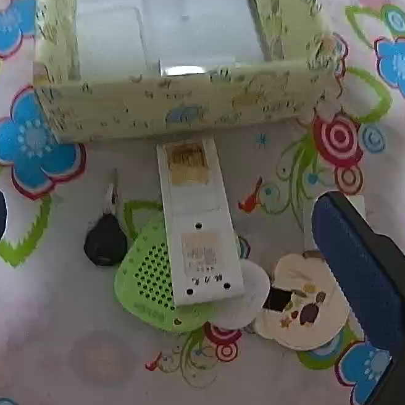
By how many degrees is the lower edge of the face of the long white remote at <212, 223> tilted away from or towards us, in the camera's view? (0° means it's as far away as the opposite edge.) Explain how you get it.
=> Normal (right, down, forward): [-0.01, -0.40, -0.91]
Result: 21 deg towards us
